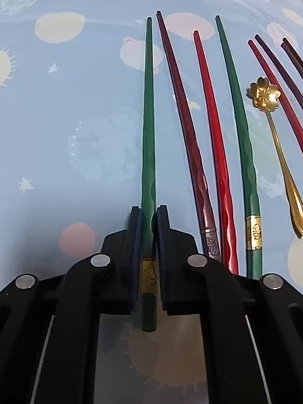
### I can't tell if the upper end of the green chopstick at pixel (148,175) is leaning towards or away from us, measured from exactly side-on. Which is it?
Away

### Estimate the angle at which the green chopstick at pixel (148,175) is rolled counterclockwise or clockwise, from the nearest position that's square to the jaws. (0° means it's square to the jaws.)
0°

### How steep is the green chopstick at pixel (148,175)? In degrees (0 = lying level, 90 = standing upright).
1°

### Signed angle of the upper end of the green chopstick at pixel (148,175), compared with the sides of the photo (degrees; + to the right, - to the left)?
0

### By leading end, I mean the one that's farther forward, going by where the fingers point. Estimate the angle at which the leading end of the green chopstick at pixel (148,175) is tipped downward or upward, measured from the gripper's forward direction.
Up by 47°

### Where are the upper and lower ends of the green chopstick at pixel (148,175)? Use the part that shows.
(149,17) and (148,331)

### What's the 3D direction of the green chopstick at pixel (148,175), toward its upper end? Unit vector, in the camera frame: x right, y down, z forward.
(0.00, -0.96, 0.27)

